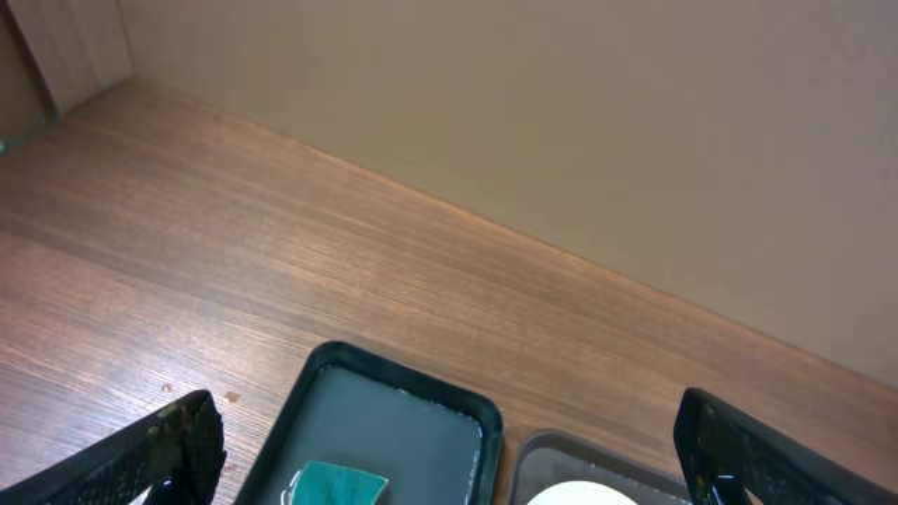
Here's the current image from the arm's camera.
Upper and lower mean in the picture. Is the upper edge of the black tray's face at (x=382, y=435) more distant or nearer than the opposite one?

More distant.

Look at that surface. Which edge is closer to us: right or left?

The left edge.

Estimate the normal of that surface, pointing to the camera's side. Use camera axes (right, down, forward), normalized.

x=0.26, y=-0.60, z=-0.76

